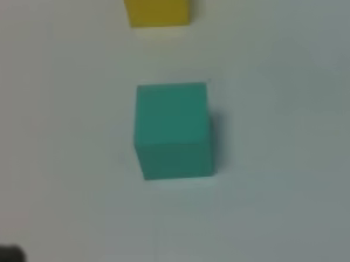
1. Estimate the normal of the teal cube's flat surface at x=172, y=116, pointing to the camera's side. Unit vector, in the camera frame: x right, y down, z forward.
x=-0.12, y=-0.52, z=-0.85
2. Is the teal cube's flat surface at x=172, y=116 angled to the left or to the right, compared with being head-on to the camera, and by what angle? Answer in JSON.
{"direction": "left", "degrees": 8}
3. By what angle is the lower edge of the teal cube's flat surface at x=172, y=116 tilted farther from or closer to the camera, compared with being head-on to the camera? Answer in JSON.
{"direction": "closer", "degrees": 33}
